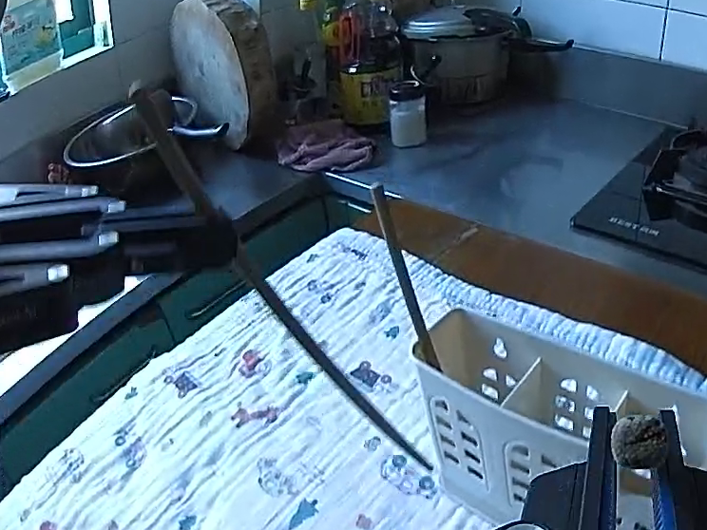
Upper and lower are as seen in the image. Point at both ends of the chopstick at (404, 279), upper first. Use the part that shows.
(375, 185) and (436, 373)
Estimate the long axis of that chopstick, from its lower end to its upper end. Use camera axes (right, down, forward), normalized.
[-0.32, -0.87, -0.37]
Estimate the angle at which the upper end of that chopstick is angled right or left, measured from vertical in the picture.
left by 18 degrees
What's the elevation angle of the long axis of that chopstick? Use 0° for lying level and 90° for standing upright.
76 degrees
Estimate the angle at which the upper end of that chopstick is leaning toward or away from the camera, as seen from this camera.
toward by 25 degrees
